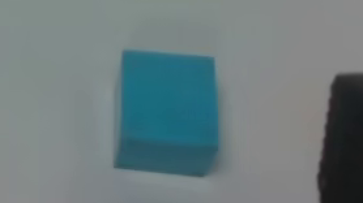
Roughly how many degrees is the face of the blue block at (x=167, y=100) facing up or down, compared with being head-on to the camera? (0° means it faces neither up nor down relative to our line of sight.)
Up by 25 degrees
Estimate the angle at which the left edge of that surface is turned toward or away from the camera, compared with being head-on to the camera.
Toward the camera by 7 degrees
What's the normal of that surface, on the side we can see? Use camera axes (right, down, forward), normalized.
(0.13, -0.43, -0.89)
